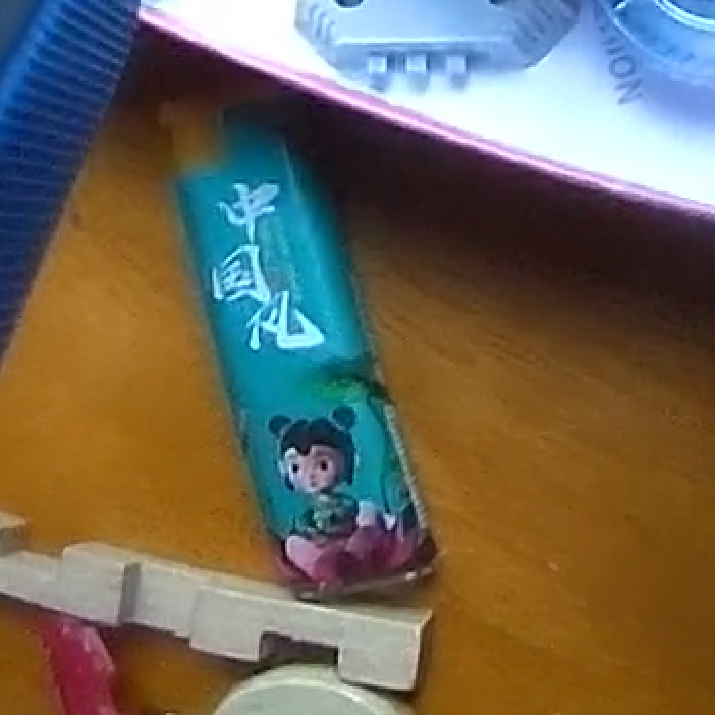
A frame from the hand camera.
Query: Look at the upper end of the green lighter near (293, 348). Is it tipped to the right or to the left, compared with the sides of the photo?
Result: Left.
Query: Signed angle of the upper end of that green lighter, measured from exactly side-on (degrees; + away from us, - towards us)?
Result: 3
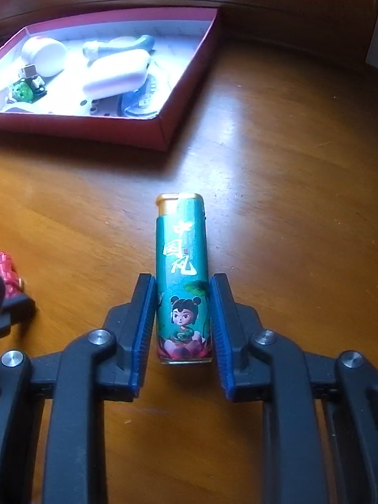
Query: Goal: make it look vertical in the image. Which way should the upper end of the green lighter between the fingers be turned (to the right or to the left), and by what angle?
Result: Turn it 1 degree right.
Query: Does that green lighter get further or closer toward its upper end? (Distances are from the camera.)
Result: Further.
